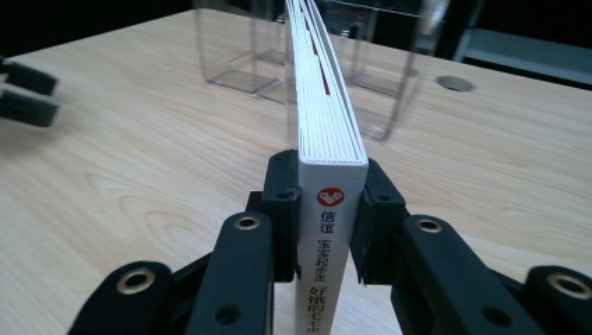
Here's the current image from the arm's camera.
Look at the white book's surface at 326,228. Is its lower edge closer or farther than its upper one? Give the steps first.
Normal (right, down, forward): x=0.05, y=0.52, z=-0.85
Result: farther
